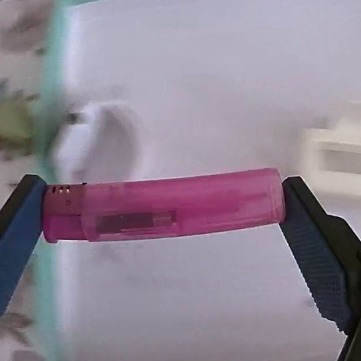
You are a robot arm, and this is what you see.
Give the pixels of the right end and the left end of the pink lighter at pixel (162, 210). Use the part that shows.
(284, 193) and (40, 217)
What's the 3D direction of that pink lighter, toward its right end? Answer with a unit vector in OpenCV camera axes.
x=0.99, y=-0.10, z=0.05
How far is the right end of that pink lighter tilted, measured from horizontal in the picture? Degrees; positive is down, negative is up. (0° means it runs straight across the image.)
-5
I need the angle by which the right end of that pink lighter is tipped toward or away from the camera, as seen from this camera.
0 degrees
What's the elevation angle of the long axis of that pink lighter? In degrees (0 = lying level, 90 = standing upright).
10 degrees
